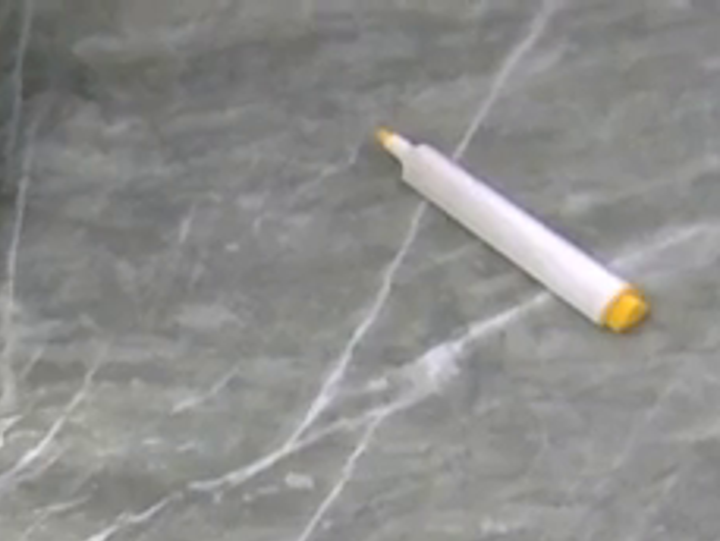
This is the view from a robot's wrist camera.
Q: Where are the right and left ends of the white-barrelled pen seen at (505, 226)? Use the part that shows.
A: (637, 324) and (379, 132)
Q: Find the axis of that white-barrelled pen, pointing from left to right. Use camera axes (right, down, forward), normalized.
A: x=0.64, y=0.57, z=-0.51
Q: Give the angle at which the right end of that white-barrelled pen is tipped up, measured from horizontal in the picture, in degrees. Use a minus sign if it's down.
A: -37
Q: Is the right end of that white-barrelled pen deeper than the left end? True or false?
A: false
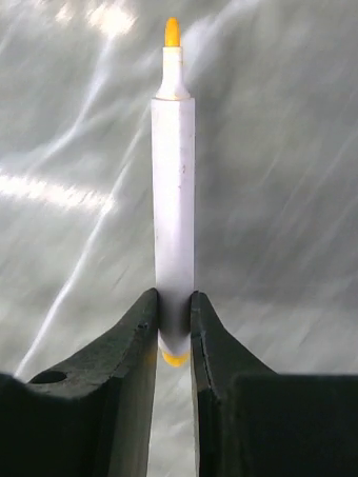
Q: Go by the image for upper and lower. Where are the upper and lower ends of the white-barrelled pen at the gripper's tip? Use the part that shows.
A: (171, 18) and (175, 365)
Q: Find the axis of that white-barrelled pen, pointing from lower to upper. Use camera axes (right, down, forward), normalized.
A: x=-0.01, y=-0.93, z=-0.36
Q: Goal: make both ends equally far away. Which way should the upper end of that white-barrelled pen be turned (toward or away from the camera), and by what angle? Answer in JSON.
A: {"turn": "away", "degrees": 19}
